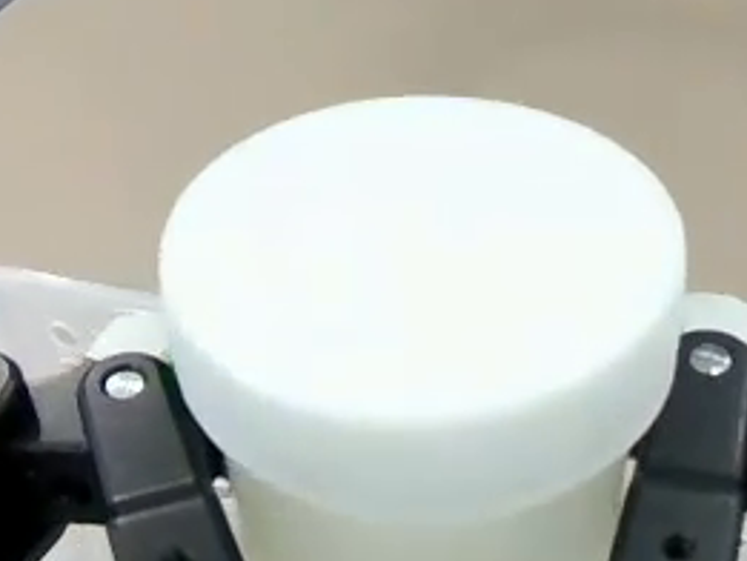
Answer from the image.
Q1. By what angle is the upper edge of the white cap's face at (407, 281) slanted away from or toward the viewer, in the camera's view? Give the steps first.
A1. Normal (right, down, forward): [-0.08, -0.76, -0.65]
Result: away by 49°

